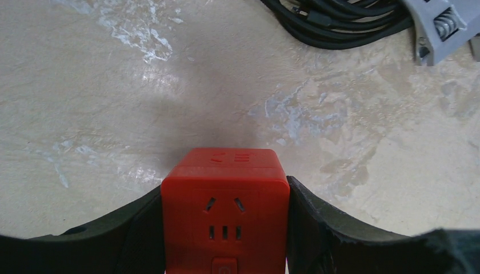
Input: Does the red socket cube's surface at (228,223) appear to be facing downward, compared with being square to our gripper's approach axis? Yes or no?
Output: No
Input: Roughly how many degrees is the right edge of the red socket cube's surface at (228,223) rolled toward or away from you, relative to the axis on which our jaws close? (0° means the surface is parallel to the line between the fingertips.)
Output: Away by 1°
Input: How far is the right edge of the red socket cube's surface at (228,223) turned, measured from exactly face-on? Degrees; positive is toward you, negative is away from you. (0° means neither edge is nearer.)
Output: 3
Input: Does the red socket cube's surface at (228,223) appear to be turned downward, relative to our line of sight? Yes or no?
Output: Yes
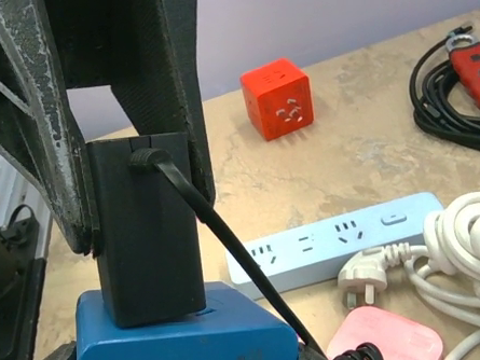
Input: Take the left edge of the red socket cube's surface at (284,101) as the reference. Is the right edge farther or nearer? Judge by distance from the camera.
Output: Farther
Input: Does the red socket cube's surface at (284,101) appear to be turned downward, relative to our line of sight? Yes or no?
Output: Yes
